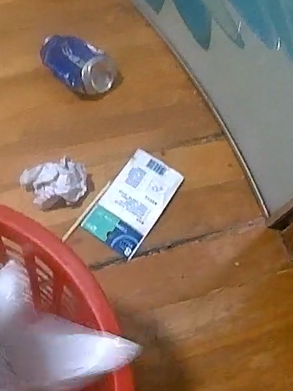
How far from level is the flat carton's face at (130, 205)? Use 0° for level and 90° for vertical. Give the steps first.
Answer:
Normal (right, down, forward): (0.17, -0.42, -0.89)
Up: (0.17, -0.42, -0.89)
Result: 0°
